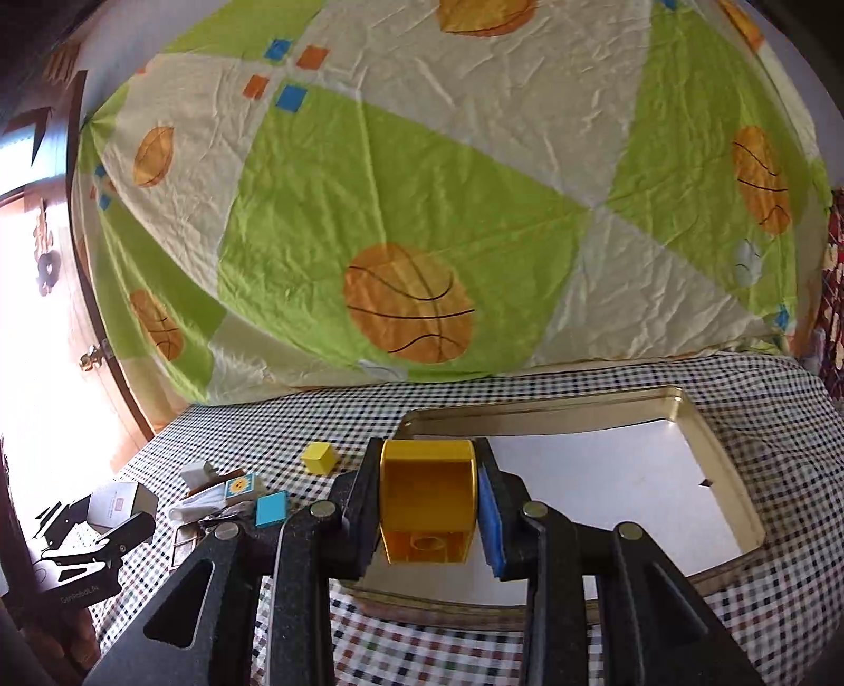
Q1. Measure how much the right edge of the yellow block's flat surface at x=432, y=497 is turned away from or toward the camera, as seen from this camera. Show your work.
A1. Normal (right, down, forward): (-0.04, -0.47, -0.88)
Result: 1° toward the camera

